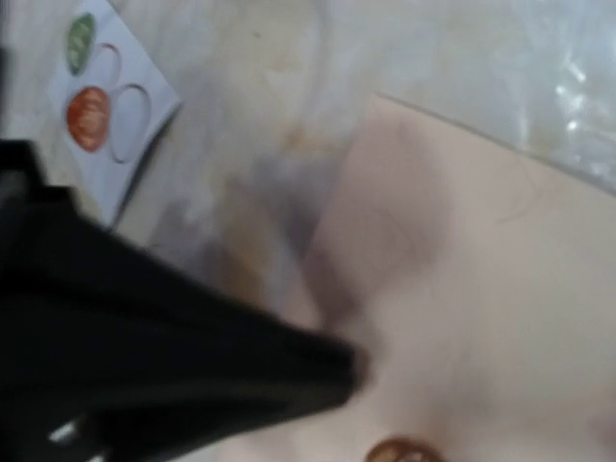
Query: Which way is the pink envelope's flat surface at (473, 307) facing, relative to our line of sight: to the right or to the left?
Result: Left.
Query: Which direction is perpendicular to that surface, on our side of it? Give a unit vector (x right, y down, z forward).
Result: x=-0.62, y=-0.04, z=-0.78
